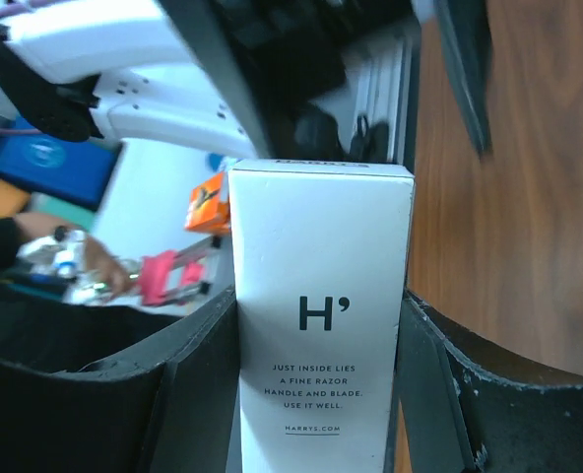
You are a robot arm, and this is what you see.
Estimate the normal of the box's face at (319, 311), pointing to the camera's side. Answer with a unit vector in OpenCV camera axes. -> x=-0.06, y=0.30, z=-0.95
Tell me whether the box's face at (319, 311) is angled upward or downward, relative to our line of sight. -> down
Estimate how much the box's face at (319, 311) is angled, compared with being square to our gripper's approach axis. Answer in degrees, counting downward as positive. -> -32
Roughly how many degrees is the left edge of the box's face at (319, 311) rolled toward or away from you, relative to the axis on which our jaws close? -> toward by 1 deg
